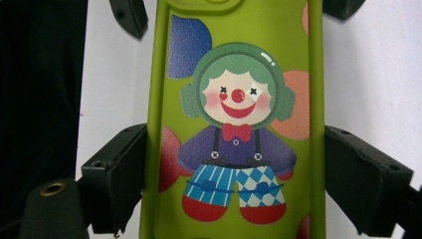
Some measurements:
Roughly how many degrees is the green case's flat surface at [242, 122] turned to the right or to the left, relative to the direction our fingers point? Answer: To the left by 2 degrees
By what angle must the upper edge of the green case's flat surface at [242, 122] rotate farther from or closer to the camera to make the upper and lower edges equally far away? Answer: Turn it closer to the camera by 3 degrees
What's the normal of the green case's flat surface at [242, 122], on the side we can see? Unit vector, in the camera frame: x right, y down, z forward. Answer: (-0.03, -0.07, -1.00)
